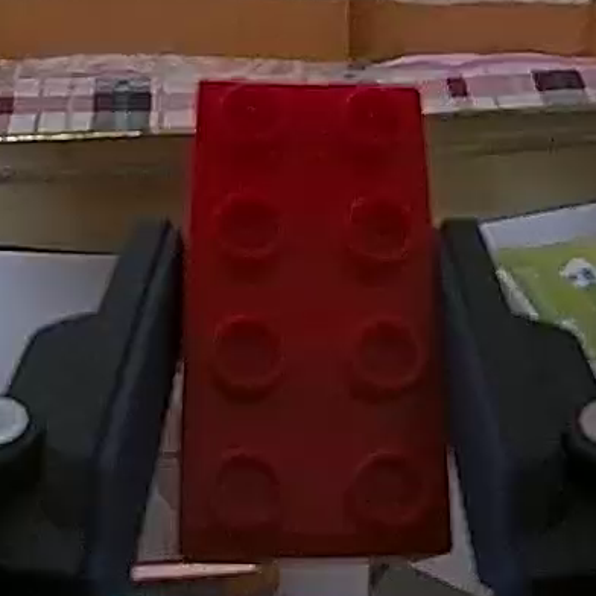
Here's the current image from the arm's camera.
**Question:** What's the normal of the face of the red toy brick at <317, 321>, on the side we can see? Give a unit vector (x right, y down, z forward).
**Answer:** [0.04, -0.32, -0.95]

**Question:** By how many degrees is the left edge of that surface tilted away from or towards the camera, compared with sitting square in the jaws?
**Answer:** towards by 1 degree

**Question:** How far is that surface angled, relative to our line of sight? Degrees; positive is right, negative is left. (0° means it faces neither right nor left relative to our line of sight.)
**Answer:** 3

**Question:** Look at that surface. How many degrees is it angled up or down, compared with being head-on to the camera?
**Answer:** up by 17 degrees

